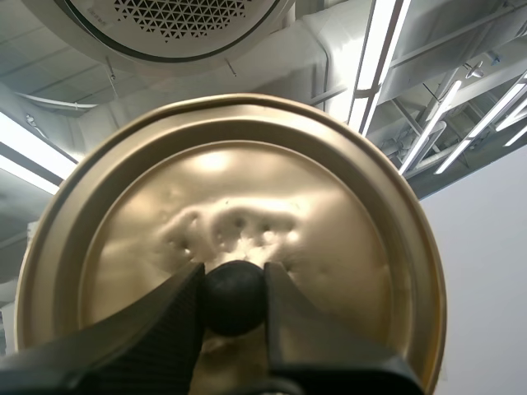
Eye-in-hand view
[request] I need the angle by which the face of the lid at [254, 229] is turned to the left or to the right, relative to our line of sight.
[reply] 0°
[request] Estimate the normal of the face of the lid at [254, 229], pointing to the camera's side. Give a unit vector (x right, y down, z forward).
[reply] x=0.02, y=-0.19, z=-0.98
